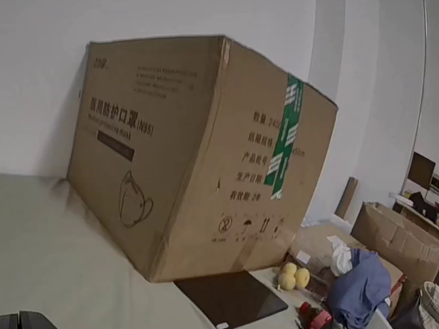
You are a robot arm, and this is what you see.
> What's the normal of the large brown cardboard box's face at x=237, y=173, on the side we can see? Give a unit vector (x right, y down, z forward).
x=0.67, y=0.33, z=-0.67
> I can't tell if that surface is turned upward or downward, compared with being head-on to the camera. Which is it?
Down.
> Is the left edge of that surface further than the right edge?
No.
